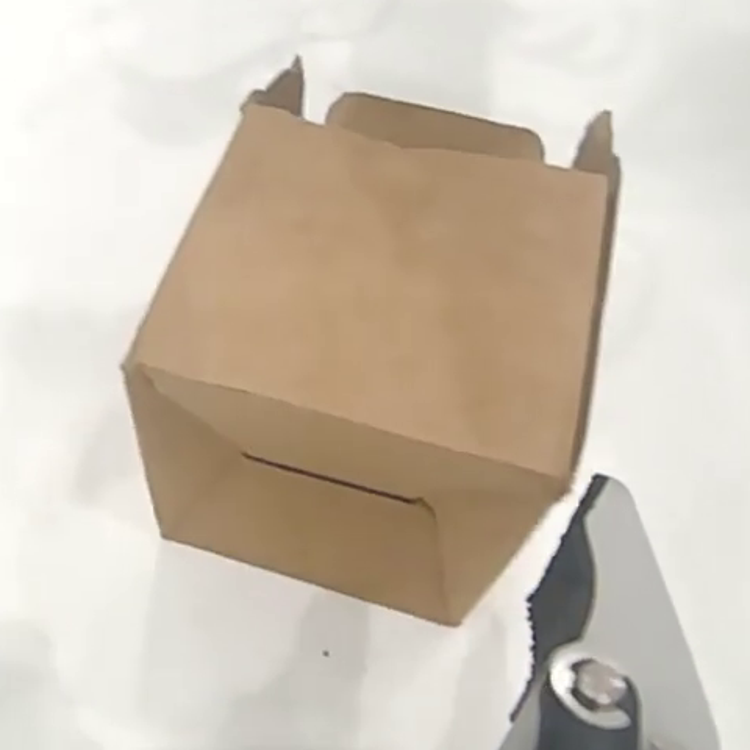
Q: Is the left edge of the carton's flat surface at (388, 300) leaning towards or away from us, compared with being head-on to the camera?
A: towards
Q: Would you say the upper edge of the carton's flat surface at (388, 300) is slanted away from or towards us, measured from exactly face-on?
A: away
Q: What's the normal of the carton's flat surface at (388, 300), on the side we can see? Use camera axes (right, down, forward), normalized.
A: x=0.14, y=-0.58, z=-0.80
